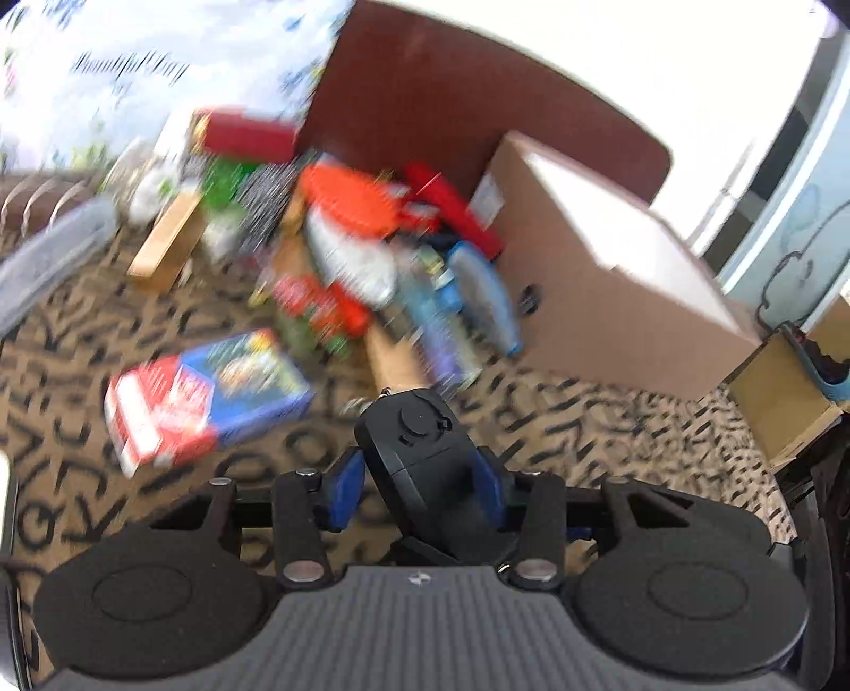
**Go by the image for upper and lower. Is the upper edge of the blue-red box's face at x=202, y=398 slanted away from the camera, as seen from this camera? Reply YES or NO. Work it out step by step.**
Normal (right, down, forward): [0.38, -0.72, -0.58]
Result: YES

